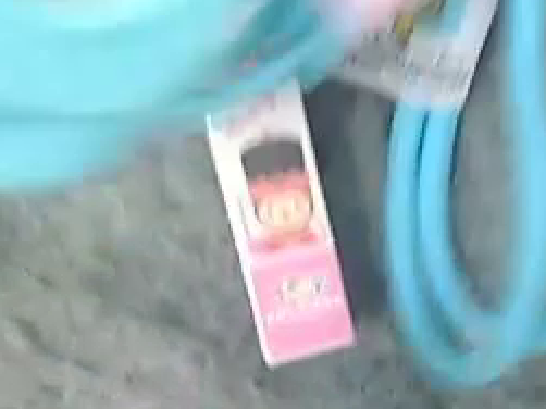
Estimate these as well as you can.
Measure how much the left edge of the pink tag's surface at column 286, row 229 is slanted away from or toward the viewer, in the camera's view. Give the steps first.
Normal (right, down, forward): x=0.06, y=0.03, z=-1.00
Result: 4 deg toward

